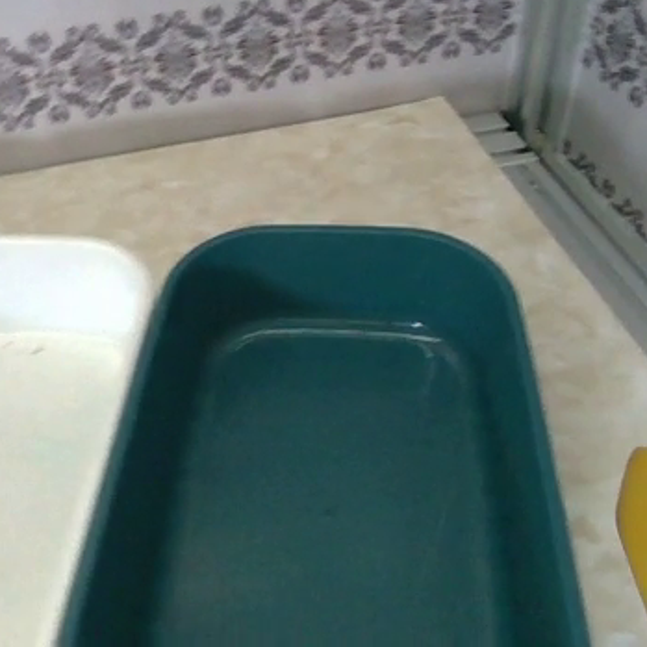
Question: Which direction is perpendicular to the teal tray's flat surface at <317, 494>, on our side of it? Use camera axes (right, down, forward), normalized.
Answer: (-0.01, -0.66, -0.75)

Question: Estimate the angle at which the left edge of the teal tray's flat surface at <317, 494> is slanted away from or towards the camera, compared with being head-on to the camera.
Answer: Away by 1°

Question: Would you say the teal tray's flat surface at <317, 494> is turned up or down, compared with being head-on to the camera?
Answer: Up

